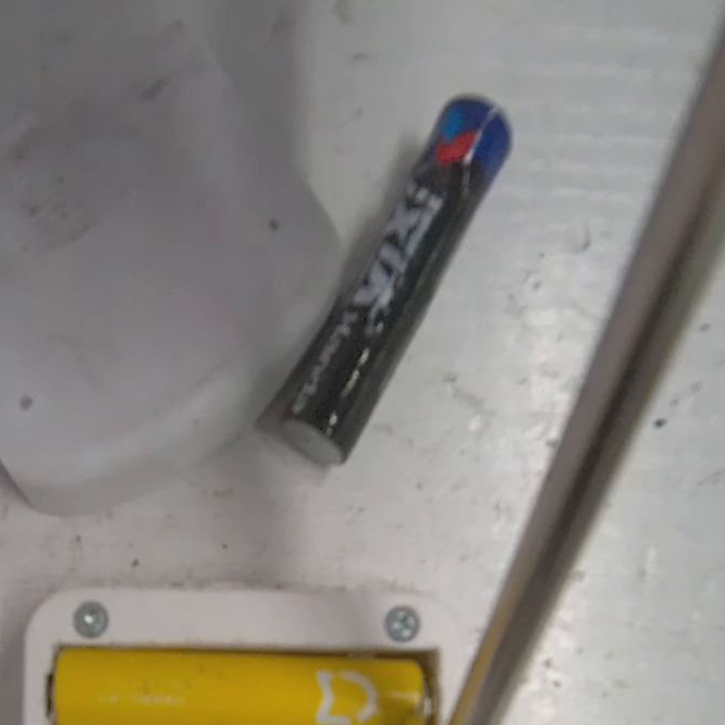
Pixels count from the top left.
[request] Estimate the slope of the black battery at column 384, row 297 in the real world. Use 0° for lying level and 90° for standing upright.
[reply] 0°
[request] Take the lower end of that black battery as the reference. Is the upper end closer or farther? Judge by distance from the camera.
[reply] farther
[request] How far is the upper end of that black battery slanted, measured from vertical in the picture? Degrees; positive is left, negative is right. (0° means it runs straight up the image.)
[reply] -29
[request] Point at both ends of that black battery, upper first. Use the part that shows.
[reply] column 492, row 104 and column 298, row 452
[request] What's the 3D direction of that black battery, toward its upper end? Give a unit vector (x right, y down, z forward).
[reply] x=0.46, y=-0.77, z=0.43
